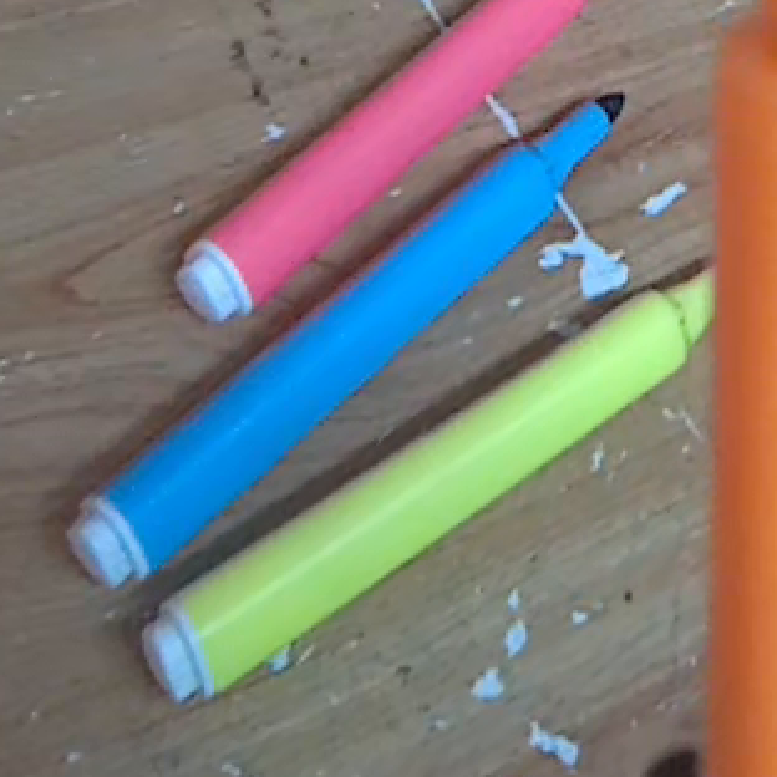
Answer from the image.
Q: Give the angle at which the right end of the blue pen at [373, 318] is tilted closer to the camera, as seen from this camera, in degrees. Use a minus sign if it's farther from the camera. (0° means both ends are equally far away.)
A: -23
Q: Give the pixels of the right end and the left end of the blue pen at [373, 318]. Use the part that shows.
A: [622, 97] and [88, 571]
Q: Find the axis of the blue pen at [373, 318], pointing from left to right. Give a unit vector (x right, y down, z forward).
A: x=0.71, y=-0.61, z=0.36
